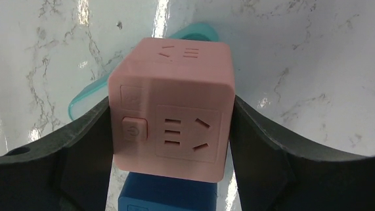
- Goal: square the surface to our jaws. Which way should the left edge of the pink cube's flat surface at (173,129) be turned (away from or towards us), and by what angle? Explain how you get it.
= Normal (right, down, forward): (-0.06, 0.51, -0.86)
Line between the fingertips: (1.00, -0.01, 0.05)
Result: Turn it 6 deg towards us.
